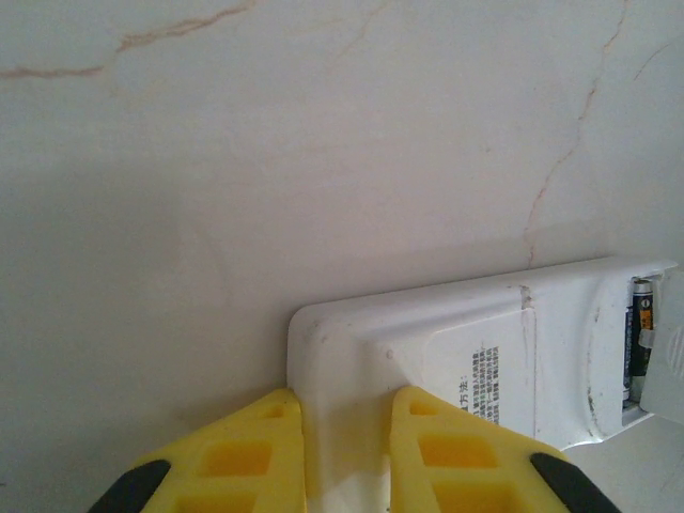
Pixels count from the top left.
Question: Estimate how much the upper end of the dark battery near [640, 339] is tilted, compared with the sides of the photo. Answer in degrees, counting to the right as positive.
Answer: 4

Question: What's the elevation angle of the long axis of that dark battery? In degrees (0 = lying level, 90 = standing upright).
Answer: 0°

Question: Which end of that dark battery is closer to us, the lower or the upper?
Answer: The upper end

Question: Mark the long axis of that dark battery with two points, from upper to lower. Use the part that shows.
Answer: [645, 279] and [636, 401]

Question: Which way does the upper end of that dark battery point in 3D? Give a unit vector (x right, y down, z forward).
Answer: (0.01, -1.00, -0.09)

